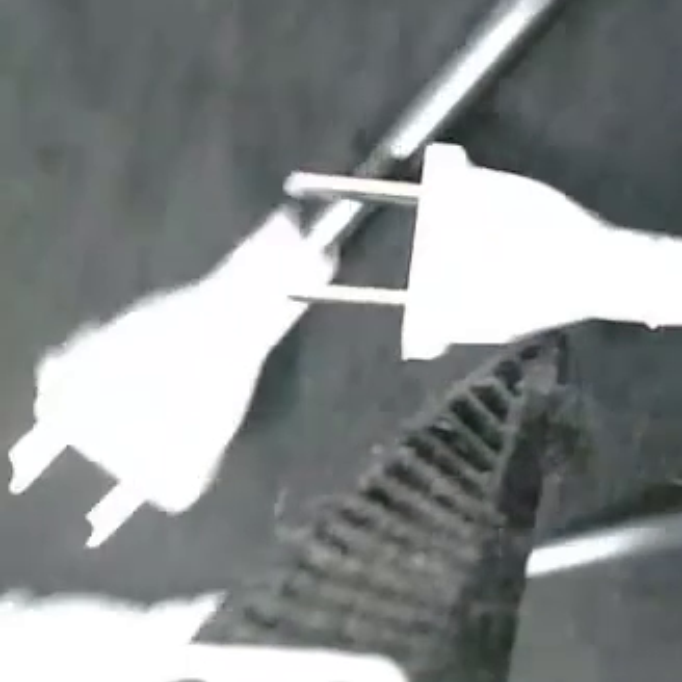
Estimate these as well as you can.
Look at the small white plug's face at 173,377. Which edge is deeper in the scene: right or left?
Left.

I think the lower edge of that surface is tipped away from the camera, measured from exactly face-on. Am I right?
Yes.

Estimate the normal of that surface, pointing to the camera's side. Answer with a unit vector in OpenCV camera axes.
x=-0.31, y=0.55, z=-0.77

